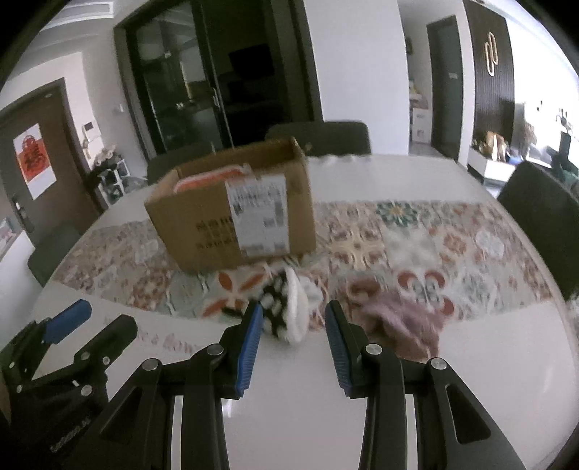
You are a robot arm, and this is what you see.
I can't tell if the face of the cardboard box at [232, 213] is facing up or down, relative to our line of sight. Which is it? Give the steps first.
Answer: Normal (right, down, forward): x=0.10, y=0.62, z=-0.78
Result: down
